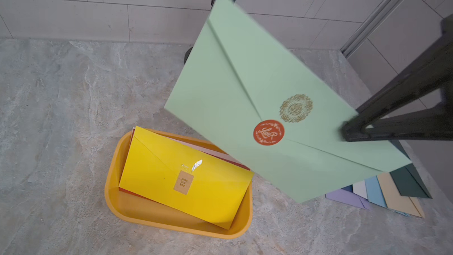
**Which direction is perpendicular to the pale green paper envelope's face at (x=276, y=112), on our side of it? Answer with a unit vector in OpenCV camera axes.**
[-0.08, 0.51, -0.85]

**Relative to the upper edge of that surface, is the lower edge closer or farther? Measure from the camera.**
farther

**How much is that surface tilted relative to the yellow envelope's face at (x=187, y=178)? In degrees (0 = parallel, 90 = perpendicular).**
35°

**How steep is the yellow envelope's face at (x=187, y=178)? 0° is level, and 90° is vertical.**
39°

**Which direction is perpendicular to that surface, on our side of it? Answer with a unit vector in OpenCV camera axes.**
[0.20, 0.01, -0.98]

